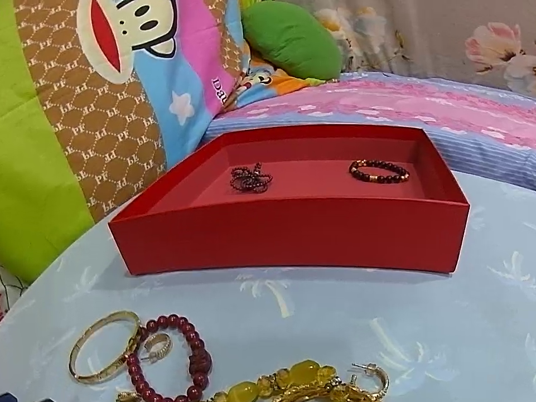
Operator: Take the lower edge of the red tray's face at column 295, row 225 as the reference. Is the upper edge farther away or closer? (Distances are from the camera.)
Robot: closer
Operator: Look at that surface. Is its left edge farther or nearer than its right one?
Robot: farther
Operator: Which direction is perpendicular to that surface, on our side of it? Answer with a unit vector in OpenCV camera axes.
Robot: [-0.23, 0.43, -0.87]
